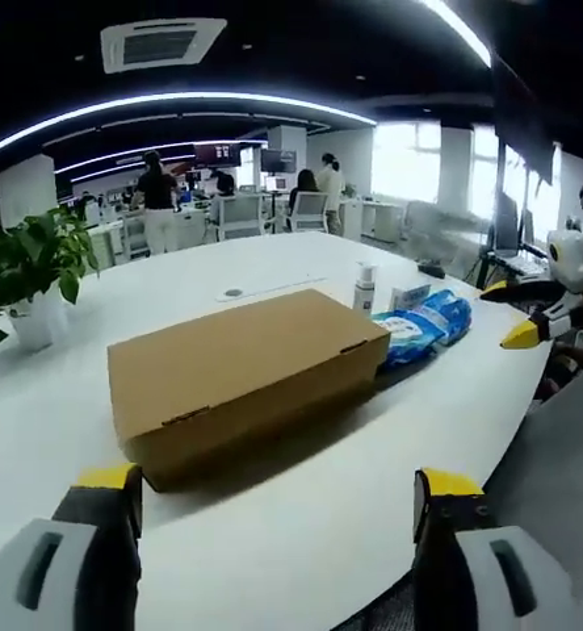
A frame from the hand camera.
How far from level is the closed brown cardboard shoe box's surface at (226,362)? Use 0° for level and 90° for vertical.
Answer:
0°
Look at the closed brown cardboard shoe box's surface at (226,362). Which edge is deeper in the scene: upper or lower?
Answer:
upper
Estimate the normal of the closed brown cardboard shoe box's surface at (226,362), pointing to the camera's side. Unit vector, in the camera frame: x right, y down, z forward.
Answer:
[0.01, -0.89, -0.46]
